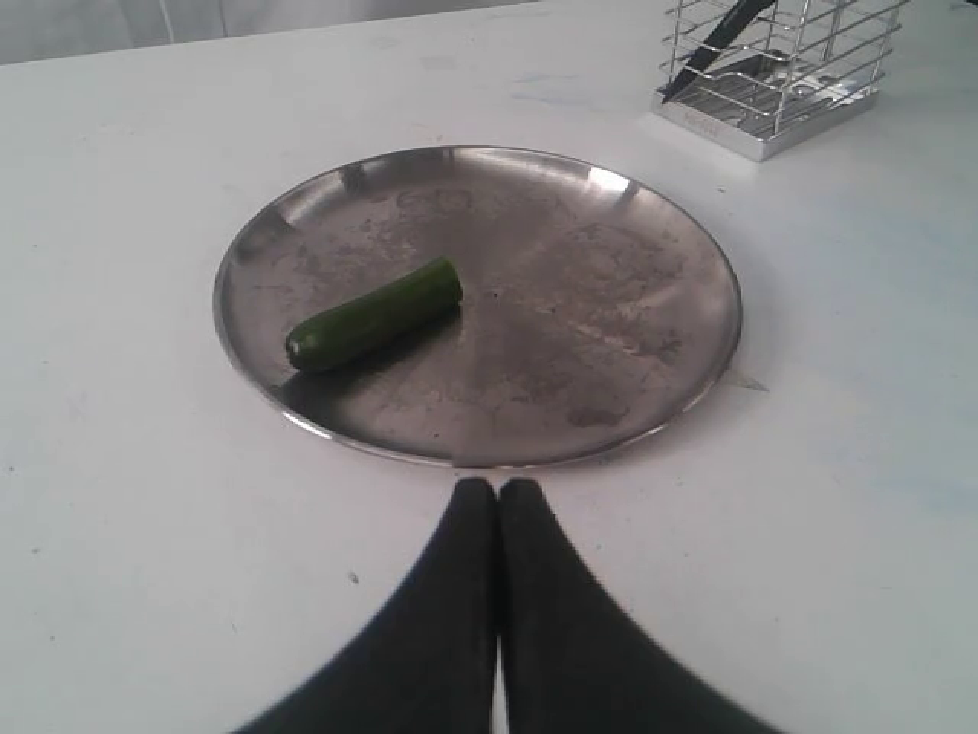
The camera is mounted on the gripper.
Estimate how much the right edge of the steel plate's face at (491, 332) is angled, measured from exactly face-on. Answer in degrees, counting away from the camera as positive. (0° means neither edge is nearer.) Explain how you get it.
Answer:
Normal (right, down, forward): [0.04, -0.72, -0.69]
Result: 4
